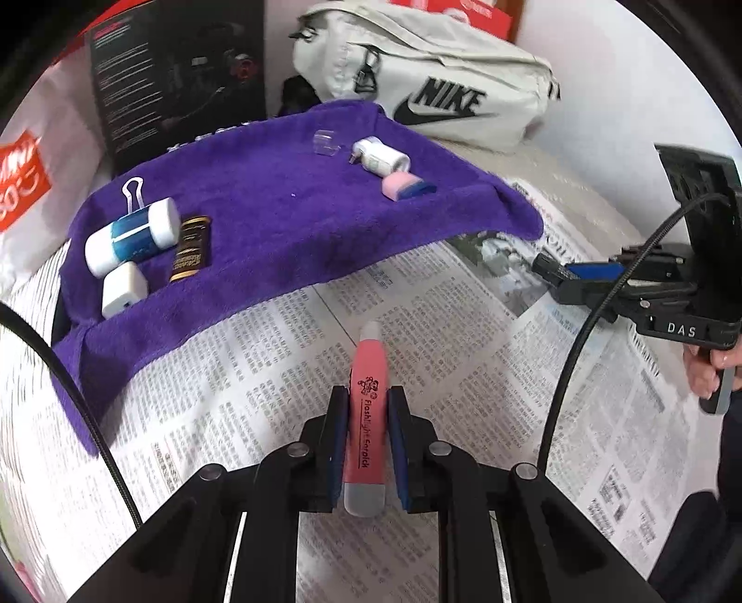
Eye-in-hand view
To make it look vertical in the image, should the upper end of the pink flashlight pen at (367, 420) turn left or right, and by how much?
Turn it left by 4 deg
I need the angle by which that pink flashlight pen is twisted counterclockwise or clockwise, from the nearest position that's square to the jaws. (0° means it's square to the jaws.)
Clockwise by 5 deg
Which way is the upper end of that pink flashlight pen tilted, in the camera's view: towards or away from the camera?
Away
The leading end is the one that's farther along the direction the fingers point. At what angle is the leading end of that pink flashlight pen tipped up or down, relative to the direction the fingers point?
Up by 46 deg
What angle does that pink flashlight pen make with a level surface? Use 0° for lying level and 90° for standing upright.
4 deg
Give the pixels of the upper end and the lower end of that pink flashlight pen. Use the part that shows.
(373, 322) and (361, 517)
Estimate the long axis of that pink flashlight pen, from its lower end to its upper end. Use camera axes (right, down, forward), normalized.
x=0.05, y=-0.83, z=0.55
